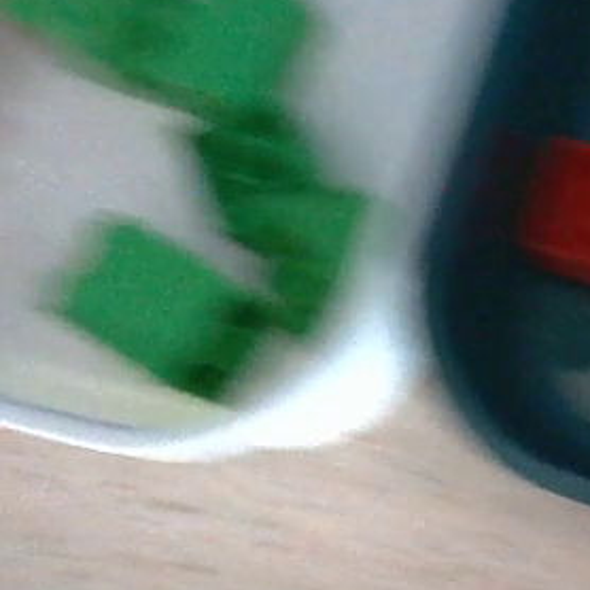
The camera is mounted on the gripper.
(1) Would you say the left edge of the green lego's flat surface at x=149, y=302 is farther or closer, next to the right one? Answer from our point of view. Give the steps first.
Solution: Normal (right, down, forward): (-0.42, -0.30, -0.86)
Result: Farther.
